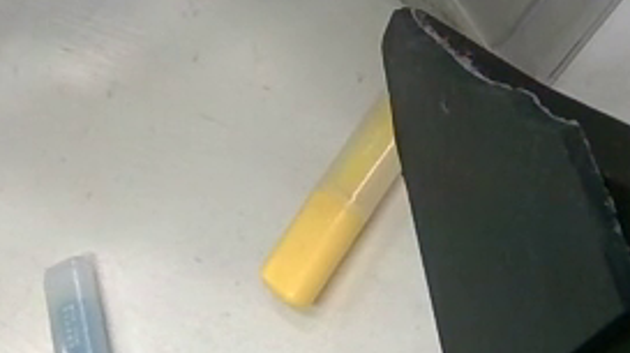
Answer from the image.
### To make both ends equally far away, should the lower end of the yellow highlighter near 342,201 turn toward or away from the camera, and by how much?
Turn it 3° away from the camera.

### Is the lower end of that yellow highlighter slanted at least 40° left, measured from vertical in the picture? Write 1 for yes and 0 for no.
0

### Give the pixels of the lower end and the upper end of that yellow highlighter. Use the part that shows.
282,299 and 400,106

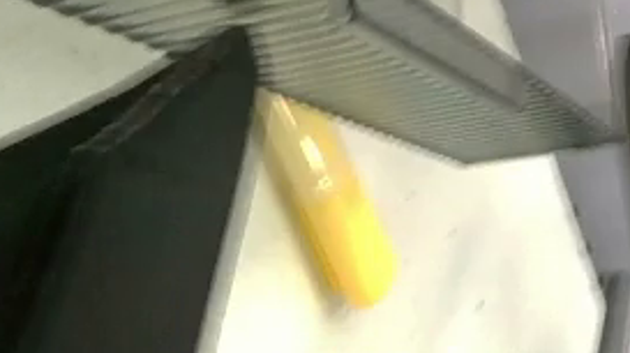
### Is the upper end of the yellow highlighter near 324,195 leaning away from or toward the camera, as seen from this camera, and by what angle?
20° toward.

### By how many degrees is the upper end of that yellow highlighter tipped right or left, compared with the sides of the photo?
26° left.

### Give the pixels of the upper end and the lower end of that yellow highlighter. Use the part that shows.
273,92 and 376,302

